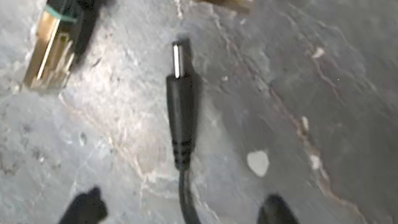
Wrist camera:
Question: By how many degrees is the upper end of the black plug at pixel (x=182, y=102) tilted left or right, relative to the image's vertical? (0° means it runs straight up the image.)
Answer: 1° left

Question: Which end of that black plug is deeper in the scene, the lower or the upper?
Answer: The lower end

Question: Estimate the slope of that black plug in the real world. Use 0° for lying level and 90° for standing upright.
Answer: 6°

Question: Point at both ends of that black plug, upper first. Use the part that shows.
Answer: (x=181, y=38) and (x=183, y=172)

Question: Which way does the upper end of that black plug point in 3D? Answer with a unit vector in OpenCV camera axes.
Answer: (-0.01, -0.95, -0.30)

